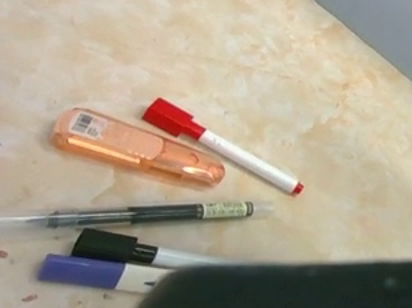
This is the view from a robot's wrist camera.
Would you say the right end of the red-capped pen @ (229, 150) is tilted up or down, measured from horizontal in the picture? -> down
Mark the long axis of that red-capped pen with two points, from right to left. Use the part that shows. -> (301, 191) and (149, 105)
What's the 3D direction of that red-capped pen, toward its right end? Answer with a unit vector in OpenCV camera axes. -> [0.84, 0.55, -0.01]
